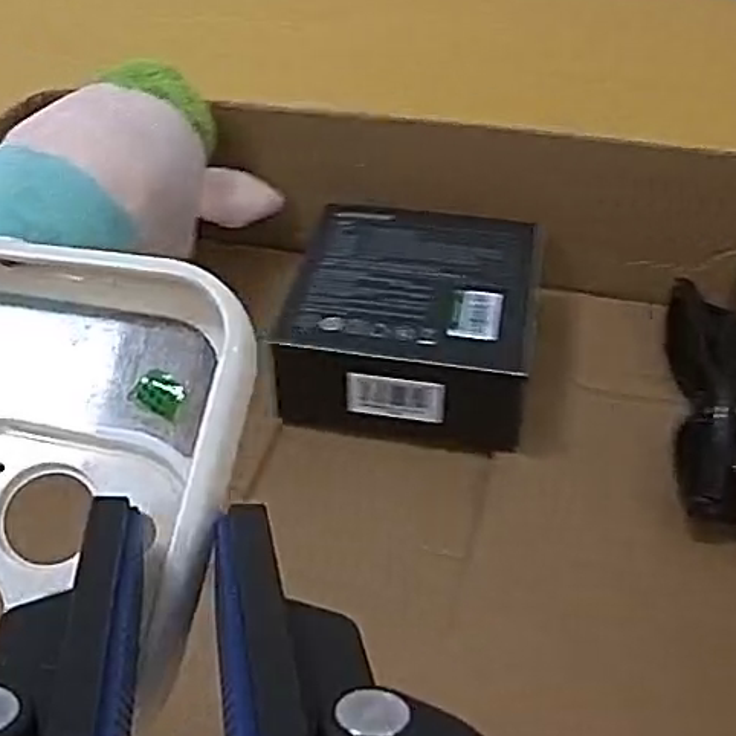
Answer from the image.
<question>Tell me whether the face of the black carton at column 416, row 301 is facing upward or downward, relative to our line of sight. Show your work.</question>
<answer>Normal (right, down, forward): (0.00, -0.72, -0.69)
Result: upward</answer>
